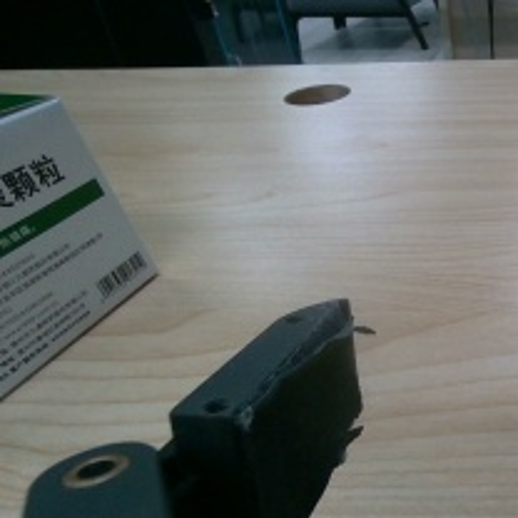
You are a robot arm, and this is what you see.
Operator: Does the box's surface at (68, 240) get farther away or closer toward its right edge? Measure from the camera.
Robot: Farther away.
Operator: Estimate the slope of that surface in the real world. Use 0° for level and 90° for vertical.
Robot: 90°.
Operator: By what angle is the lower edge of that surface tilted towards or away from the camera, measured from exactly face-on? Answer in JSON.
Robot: {"direction": "away", "degrees": 5}
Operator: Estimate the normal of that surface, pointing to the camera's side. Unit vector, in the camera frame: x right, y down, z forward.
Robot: (0.78, 0.08, -0.61)
